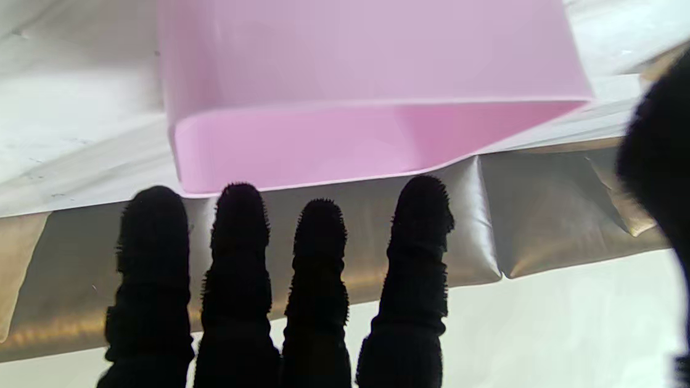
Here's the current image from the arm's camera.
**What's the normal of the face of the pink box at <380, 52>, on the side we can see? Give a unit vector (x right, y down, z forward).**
[0.41, -0.21, -0.89]

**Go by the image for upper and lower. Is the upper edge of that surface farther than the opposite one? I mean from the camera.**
Yes.

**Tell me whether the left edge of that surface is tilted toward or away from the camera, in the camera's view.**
Toward.

